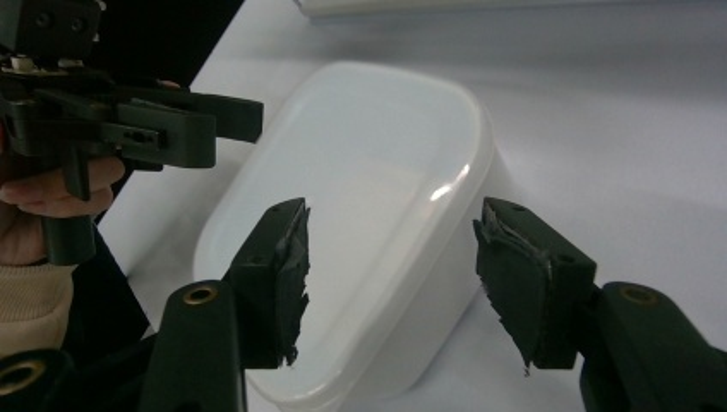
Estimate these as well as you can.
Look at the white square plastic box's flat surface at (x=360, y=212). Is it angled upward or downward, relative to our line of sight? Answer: up
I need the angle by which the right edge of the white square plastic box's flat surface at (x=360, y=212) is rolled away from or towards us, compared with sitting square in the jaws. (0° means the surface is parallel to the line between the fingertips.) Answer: 34° towards
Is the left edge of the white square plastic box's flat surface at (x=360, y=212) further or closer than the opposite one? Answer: further
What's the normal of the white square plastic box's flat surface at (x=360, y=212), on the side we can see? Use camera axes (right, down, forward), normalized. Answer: (-0.56, -0.39, -0.73)
